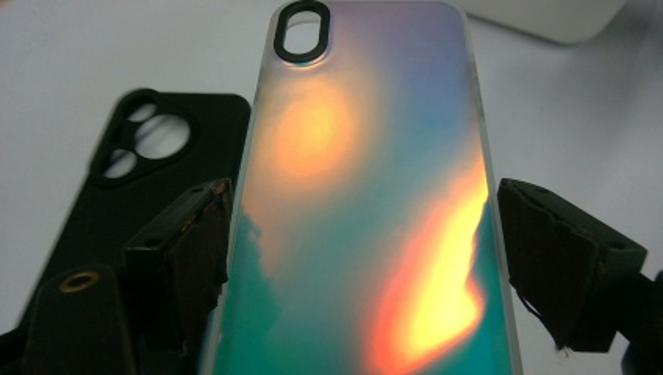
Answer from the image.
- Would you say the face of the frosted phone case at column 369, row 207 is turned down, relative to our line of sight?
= no
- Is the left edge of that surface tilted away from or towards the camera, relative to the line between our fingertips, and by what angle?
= away from the camera by 2 deg
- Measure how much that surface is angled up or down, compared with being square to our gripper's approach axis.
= up by 39 deg
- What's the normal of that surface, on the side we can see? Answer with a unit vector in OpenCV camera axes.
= x=-0.04, y=-0.36, z=-0.93
